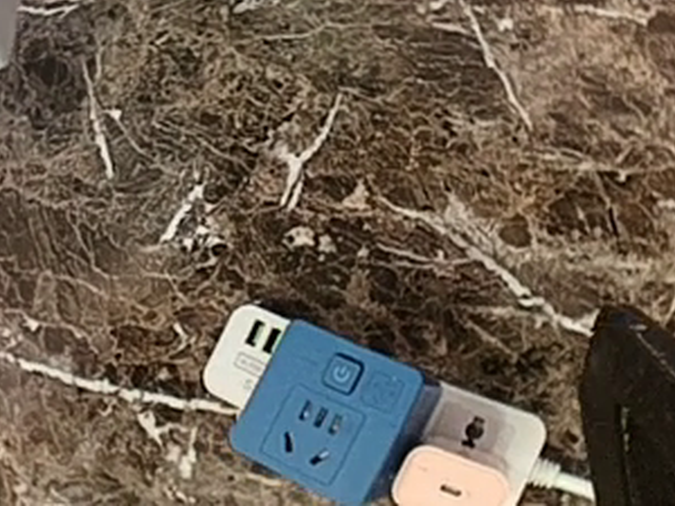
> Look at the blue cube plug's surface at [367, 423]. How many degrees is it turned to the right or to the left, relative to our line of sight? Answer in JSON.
{"direction": "left", "degrees": 12}
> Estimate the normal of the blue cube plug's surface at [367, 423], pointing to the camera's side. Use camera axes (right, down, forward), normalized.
x=-0.25, y=-0.25, z=-0.94
